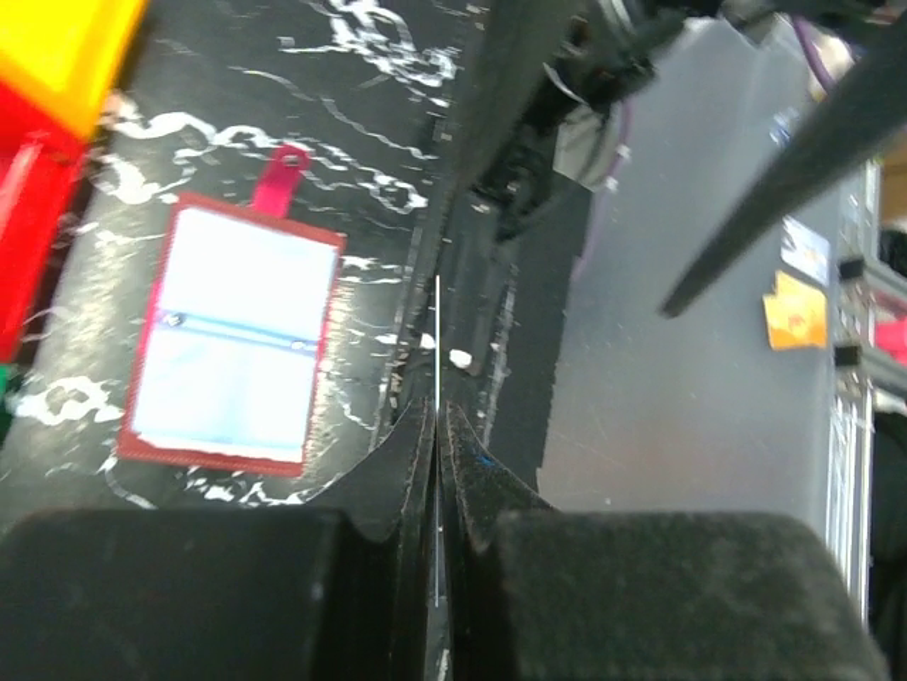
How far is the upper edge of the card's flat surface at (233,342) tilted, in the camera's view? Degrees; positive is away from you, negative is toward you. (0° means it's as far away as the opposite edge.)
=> 6
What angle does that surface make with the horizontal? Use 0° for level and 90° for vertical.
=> 2 deg
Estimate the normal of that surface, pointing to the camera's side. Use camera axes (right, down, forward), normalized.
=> (0.44, -0.11, -0.89)
